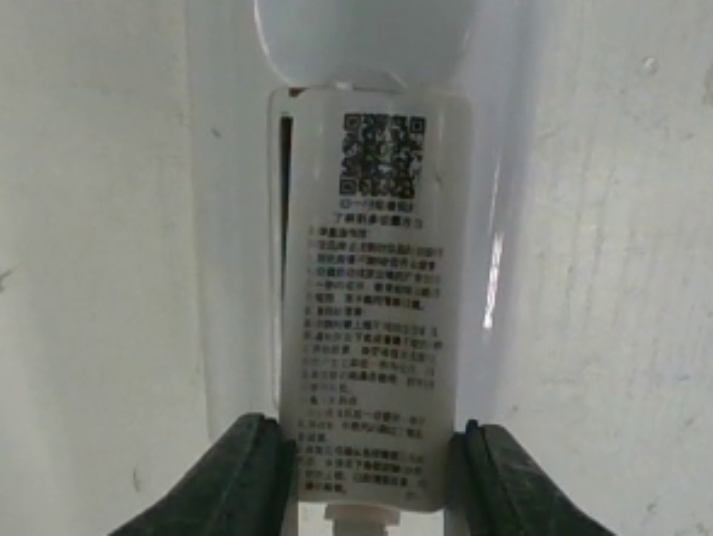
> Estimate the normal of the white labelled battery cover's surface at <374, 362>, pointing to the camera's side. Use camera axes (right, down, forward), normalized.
[-0.08, 0.07, -0.99]
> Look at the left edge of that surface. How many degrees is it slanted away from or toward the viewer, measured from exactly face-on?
away from the viewer by 4°
